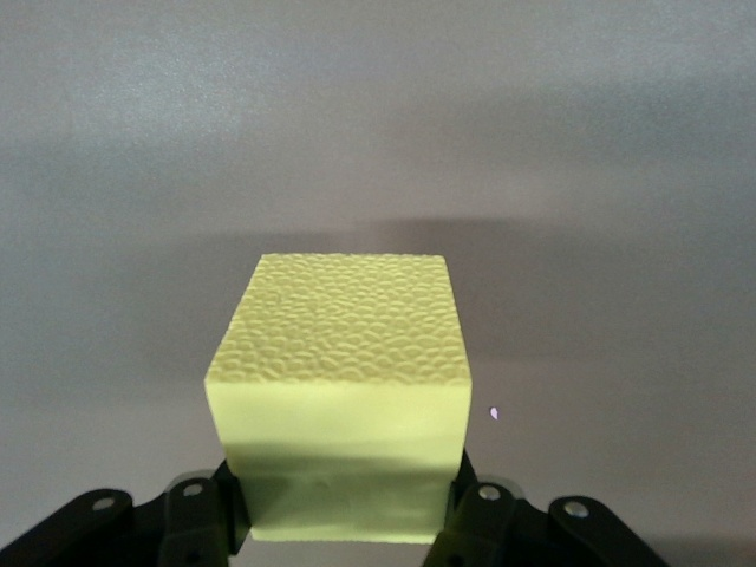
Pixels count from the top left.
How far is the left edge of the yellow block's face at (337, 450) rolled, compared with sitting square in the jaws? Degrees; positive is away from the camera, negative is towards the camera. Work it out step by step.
Normal (right, down, forward): (-0.02, 0.50, -0.87)
Line between the fingertips: (1.00, -0.02, -0.01)
Result: 1
